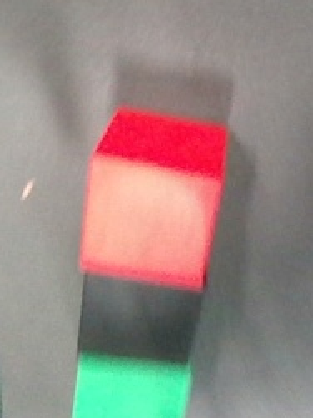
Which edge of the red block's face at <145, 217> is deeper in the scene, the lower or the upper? Lower.
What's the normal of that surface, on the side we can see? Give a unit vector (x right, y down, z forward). x=-0.11, y=0.44, z=-0.89
